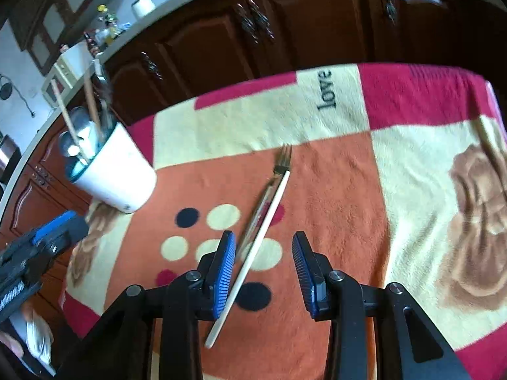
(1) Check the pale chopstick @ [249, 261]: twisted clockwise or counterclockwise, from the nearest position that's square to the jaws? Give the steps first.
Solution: Ends: upper [288, 170]; lower [207, 348]
Axis, lower to upper (right, down, forward): x=0.41, y=-0.83, z=0.38
Fingers: x=0.03, y=-0.27, z=0.96
Result: Clockwise.
